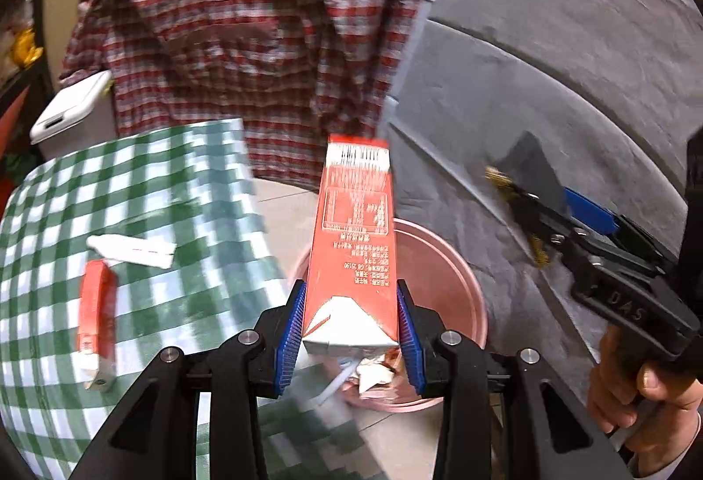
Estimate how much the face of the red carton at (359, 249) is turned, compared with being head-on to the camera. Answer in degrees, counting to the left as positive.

-5

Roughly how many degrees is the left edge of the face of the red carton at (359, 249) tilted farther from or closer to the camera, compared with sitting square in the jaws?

closer to the camera by 2°

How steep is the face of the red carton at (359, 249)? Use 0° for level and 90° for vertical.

12°

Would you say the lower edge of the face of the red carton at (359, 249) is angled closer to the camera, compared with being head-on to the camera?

yes

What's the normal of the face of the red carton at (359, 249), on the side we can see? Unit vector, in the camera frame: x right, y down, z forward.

x=0.06, y=-0.45, z=-0.89

